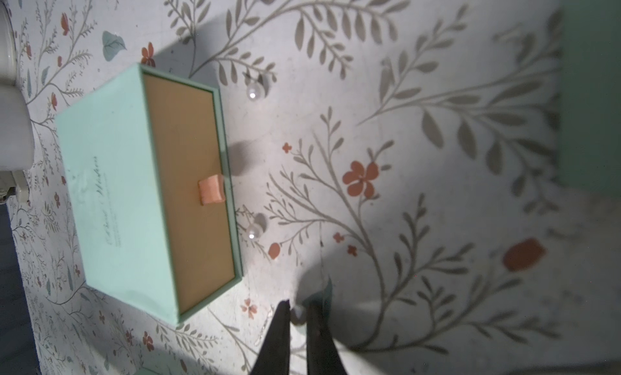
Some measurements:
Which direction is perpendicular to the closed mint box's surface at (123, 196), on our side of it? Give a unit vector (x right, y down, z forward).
(-0.44, 0.12, -0.89)
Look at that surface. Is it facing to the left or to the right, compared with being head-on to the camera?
To the left.
